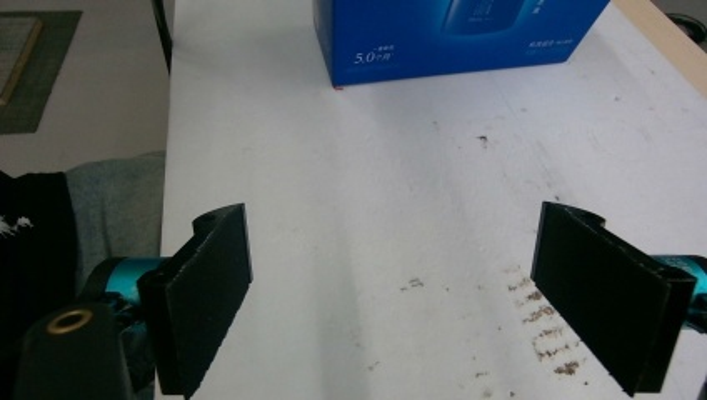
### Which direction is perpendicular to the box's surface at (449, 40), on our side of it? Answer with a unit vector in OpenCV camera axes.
[0.22, 0.86, -0.46]

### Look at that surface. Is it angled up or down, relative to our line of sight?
Down.

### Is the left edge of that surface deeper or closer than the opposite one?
Closer.

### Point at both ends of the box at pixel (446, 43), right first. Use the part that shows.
(601, 31) and (317, 53)

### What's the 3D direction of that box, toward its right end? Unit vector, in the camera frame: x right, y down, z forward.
[0.97, -0.15, 0.18]

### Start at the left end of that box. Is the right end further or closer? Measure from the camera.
Further.

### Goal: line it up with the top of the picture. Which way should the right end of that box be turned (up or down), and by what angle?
Turn it 4° down.

